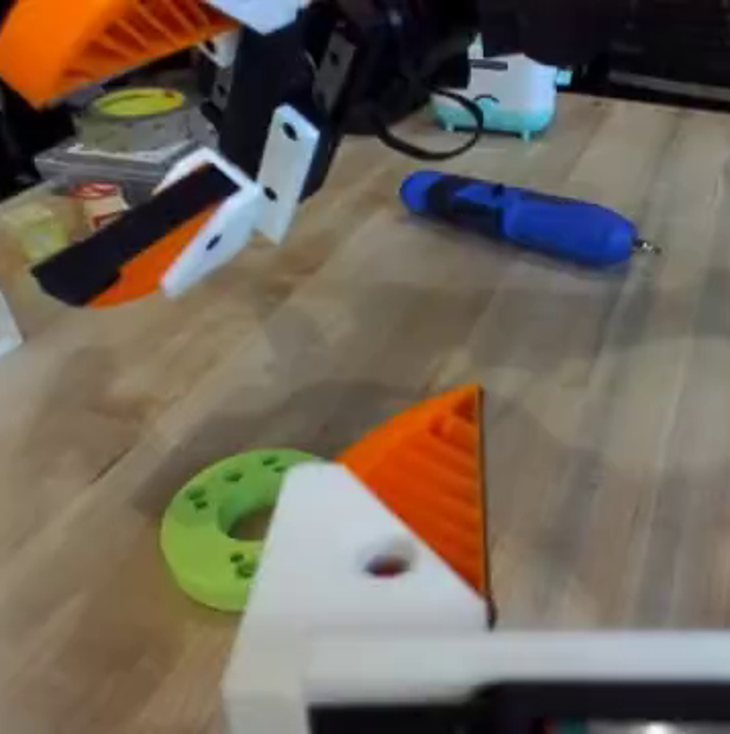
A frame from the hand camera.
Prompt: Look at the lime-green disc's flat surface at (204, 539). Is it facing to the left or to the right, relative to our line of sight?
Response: To the left

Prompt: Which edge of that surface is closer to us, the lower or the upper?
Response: The lower edge

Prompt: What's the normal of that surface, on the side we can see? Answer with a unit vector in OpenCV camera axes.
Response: [-0.10, -0.79, -0.60]

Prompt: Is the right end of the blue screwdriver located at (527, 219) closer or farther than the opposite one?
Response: Closer

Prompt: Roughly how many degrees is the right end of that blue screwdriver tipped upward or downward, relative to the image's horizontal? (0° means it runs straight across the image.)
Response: Downward by 14°

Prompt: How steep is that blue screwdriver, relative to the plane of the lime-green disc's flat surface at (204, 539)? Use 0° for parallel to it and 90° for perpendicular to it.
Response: 0°

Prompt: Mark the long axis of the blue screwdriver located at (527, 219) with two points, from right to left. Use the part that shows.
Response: (653, 251) and (400, 187)

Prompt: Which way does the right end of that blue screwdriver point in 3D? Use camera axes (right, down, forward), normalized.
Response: [0.78, 0.30, -0.54]

